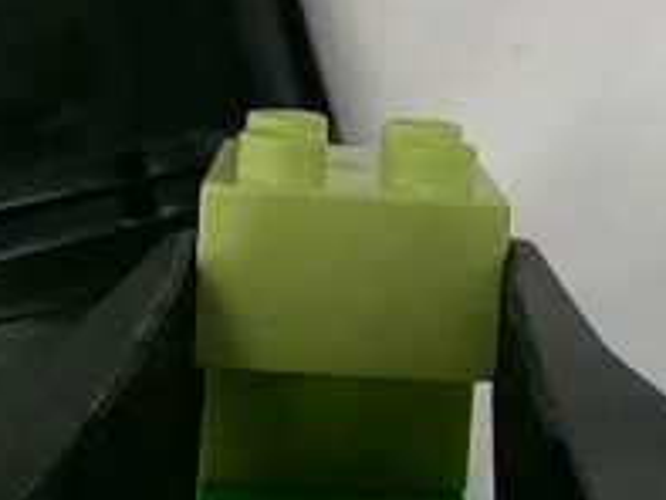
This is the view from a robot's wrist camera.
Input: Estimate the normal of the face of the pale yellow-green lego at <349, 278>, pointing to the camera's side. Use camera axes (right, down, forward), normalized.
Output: (0.01, 0.22, -0.98)
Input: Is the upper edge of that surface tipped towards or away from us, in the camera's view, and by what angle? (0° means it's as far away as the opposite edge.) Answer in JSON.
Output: {"direction": "towards", "degrees": 14}
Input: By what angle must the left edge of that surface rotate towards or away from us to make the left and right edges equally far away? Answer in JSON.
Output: {"turn": "away", "degrees": 1}
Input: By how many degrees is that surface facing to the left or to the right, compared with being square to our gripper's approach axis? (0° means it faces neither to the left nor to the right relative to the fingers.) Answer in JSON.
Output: {"direction": "right", "degrees": 6}
